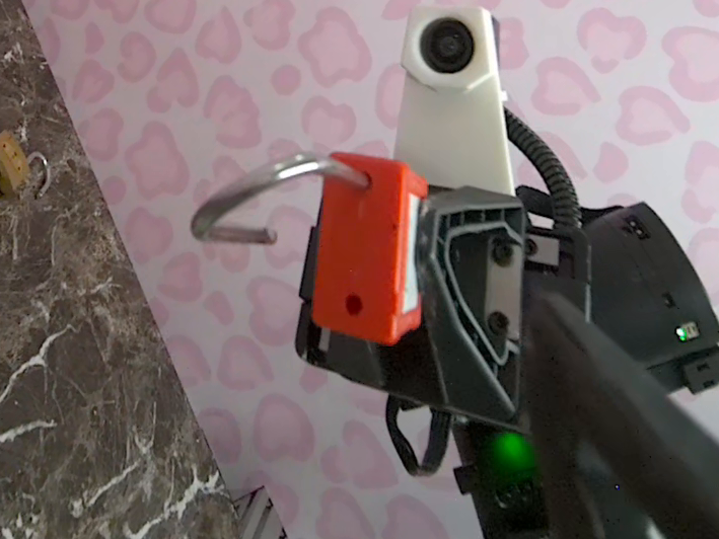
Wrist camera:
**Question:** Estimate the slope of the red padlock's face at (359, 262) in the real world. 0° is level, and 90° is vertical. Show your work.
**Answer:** Normal (right, down, forward): [-0.18, 0.09, -0.98]
Up: [0.87, -0.44, -0.24]
Result: 88°.

